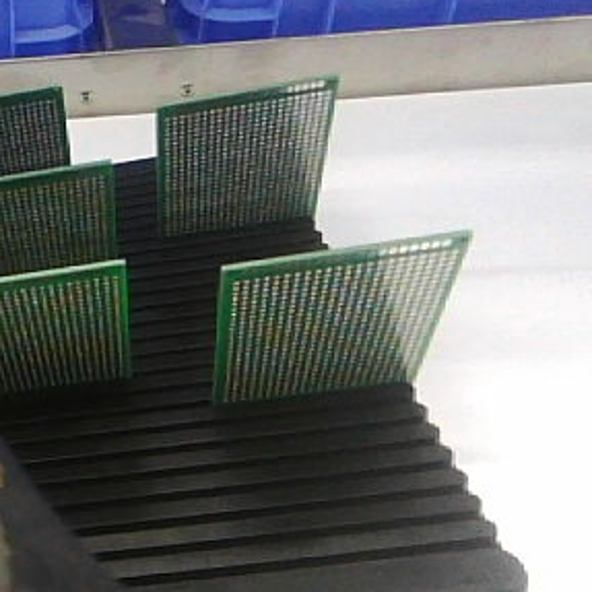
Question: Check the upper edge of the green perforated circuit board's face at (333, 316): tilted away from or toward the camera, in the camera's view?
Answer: Toward

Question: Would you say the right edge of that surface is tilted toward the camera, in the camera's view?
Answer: No

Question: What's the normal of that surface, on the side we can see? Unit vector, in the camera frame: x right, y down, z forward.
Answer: [0.28, 0.81, -0.51]

